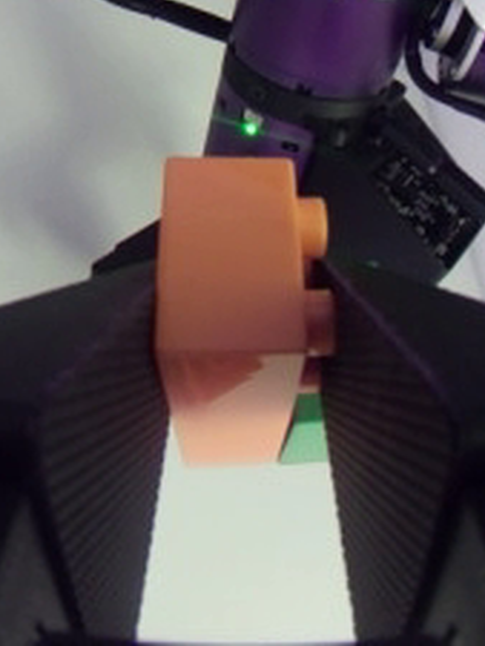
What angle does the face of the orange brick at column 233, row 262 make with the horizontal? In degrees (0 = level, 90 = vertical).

51 degrees.

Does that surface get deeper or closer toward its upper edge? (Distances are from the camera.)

Deeper.

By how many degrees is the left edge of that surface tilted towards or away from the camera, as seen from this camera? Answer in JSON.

{"direction": "none", "degrees": 0}

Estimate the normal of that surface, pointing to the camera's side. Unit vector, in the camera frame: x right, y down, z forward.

(0.01, -0.37, -0.93)

